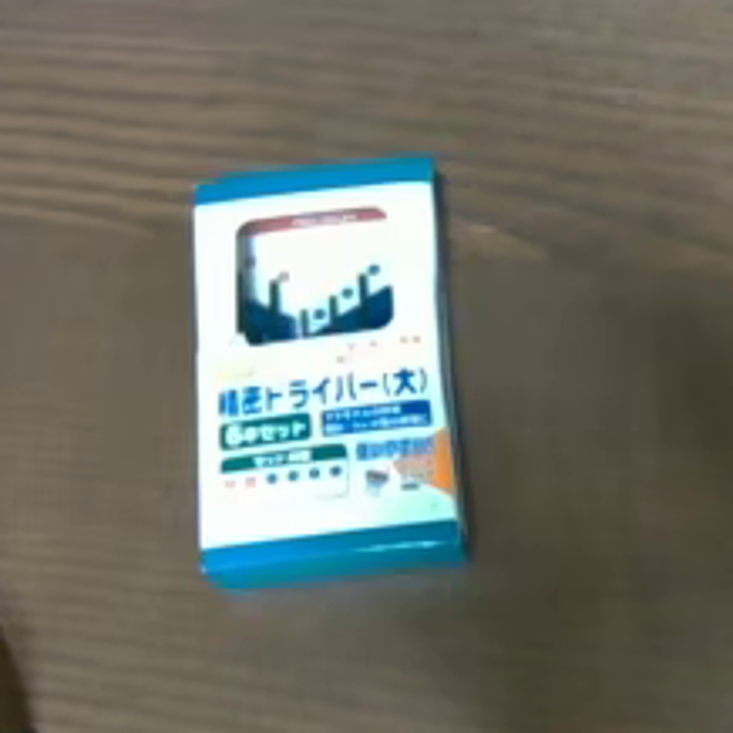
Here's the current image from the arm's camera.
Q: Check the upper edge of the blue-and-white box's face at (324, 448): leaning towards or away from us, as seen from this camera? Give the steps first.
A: Normal (right, down, forward): (-0.25, -0.43, -0.87)
Result: Away
